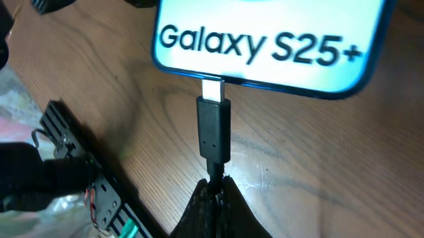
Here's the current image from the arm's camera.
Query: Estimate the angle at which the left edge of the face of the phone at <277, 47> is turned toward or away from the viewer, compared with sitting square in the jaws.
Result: 23 degrees away from the viewer
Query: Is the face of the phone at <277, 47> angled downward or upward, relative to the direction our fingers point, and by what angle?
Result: 22 degrees upward
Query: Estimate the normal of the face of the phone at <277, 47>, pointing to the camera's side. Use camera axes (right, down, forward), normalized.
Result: (-0.38, 0.04, -0.92)
